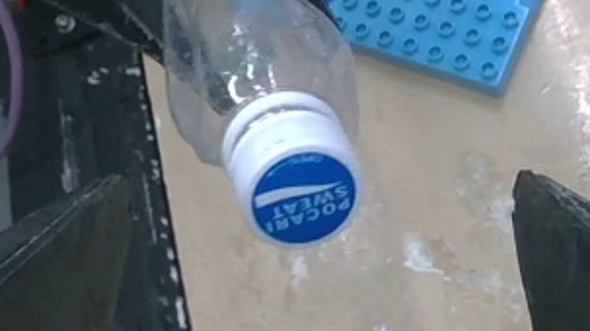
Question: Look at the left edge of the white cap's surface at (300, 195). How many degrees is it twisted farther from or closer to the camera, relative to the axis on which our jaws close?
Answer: 12 deg closer.

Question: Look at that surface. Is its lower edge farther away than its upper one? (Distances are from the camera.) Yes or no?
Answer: Yes.

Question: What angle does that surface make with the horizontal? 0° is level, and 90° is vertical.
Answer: 52 deg.

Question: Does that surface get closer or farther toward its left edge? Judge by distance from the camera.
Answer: Closer.

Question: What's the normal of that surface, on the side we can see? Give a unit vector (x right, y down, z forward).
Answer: [0.17, 0.44, -0.88]

